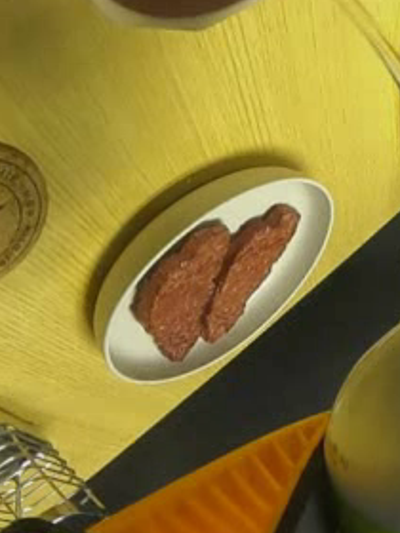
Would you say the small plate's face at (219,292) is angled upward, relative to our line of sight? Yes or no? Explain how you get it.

Normal (right, down, forward): x=0.65, y=0.59, z=-0.49
Result: no

